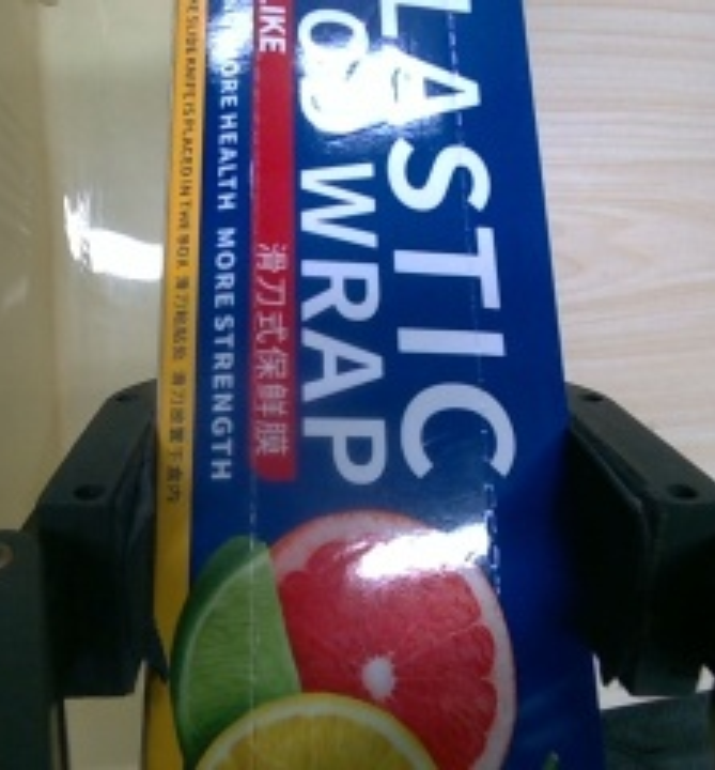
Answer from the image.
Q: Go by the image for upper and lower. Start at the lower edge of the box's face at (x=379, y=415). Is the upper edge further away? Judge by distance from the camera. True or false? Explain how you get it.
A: Normal (right, down, forward): [0.21, -0.27, -0.94]
Result: true
